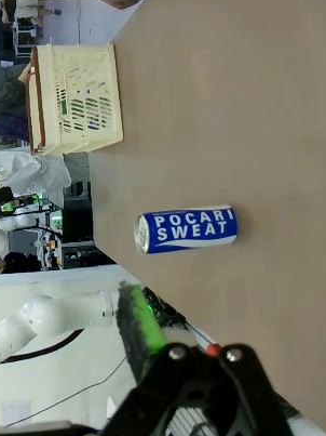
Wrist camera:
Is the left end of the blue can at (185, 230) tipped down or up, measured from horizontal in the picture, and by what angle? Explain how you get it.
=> Ends: left (134, 235); right (236, 223)
Result: 7 degrees down
